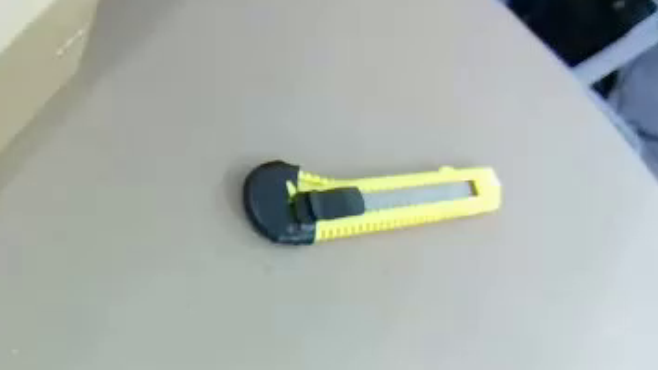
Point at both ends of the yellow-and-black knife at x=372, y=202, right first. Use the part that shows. x=500, y=192 and x=244, y=215
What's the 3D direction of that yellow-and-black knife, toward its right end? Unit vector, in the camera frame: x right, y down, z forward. x=0.82, y=-0.07, z=0.56
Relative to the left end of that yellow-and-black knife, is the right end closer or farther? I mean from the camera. farther
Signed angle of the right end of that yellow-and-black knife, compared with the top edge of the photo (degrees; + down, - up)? -5
